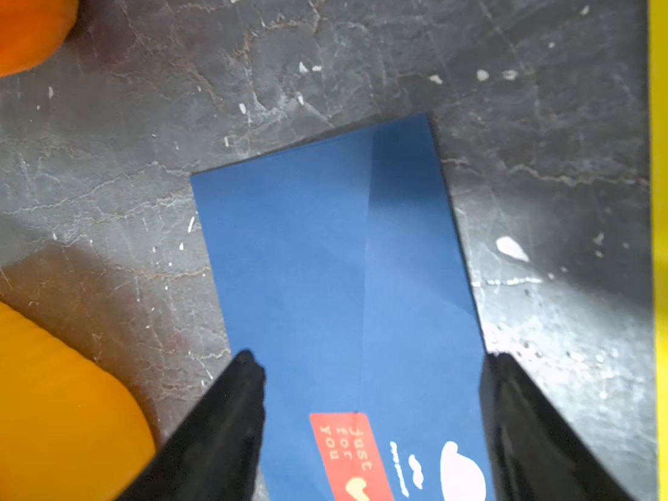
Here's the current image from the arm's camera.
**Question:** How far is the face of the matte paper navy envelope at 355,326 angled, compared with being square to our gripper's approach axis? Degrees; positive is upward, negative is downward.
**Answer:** 17

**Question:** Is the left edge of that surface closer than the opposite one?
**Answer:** no

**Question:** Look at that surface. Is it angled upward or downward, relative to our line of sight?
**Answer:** down

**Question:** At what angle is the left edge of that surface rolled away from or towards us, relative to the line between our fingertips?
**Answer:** 26 degrees away

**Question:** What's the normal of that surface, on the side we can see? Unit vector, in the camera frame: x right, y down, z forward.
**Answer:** x=-0.54, y=0.35, z=-0.77

